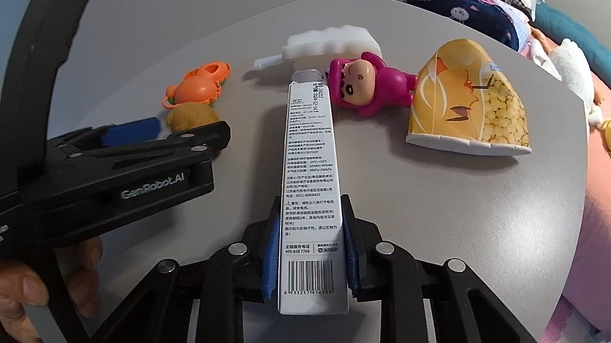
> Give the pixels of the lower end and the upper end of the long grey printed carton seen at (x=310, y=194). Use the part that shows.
(x=314, y=315) and (x=307, y=70)
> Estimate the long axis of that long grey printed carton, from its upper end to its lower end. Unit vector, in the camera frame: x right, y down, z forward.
x=0.01, y=0.83, z=-0.55
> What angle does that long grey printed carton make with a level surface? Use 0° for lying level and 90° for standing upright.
0 degrees.
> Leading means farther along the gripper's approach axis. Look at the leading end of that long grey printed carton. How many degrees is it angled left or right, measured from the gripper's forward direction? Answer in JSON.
{"direction": "left", "degrees": 2}
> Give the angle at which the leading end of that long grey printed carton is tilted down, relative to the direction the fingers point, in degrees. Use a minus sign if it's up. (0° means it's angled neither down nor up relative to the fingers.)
-35
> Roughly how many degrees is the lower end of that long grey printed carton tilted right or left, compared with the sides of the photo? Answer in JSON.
{"direction": "right", "degrees": 2}
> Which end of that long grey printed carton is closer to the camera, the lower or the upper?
The lower end.
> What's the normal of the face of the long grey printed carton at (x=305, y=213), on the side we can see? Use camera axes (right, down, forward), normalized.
x=-0.11, y=-0.55, z=-0.83
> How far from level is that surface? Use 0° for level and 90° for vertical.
1 degree.
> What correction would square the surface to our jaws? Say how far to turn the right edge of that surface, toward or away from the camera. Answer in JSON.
{"turn": "away", "degrees": 5}
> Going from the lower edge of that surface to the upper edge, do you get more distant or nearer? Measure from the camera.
More distant.
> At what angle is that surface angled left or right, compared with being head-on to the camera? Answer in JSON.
{"direction": "left", "degrees": 7}
